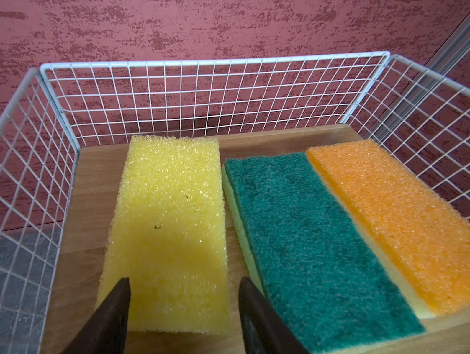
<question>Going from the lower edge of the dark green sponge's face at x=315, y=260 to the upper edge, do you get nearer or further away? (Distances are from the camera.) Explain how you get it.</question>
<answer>Normal (right, down, forward): x=0.24, y=-0.62, z=-0.75
Result: Further away</answer>
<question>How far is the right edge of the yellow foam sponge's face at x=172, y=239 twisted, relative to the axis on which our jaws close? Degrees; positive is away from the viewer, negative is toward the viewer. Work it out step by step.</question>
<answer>Normal (right, down, forward): x=0.26, y=-0.60, z=-0.76
Line between the fingertips: x=0.97, y=0.00, z=0.26
Result: 3</answer>
